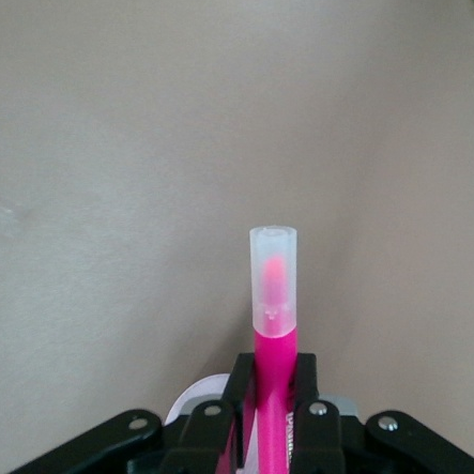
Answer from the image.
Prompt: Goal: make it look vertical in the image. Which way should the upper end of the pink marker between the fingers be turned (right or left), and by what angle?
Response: 0 degrees

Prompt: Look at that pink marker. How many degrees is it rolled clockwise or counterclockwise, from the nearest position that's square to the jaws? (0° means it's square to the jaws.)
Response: 2 degrees clockwise

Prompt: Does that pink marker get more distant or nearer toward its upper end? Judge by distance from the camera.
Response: nearer

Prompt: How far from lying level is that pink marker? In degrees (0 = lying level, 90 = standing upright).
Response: 23 degrees

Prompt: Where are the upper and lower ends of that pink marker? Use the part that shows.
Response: 274,227 and 273,473

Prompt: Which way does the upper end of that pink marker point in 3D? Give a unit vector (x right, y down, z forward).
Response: (-0.02, -0.97, -0.24)

